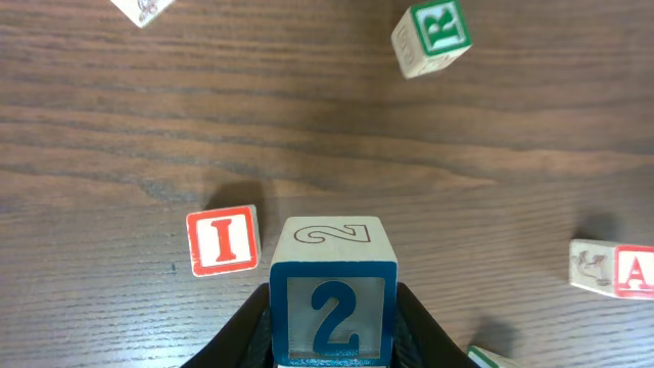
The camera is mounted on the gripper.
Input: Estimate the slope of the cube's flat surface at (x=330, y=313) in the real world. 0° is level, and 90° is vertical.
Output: 12°
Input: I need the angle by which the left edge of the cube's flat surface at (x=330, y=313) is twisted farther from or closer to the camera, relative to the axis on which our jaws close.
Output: 0°
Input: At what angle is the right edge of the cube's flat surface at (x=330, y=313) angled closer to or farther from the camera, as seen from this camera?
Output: 0°
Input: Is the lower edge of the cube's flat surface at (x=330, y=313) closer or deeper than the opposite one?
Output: Deeper
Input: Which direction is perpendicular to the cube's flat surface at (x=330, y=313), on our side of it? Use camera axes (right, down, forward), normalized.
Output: (0.00, 0.11, -0.99)
